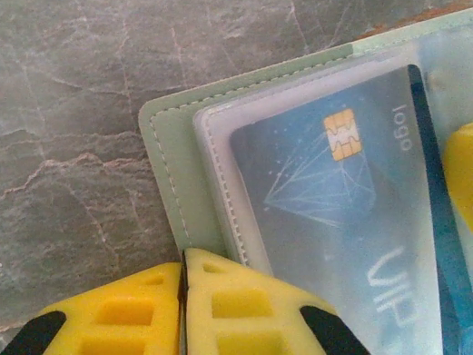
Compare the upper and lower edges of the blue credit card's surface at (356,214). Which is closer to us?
the upper edge
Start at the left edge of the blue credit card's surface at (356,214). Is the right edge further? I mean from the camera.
yes
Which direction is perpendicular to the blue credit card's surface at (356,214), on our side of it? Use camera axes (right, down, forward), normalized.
[0.32, 0.17, -0.93]
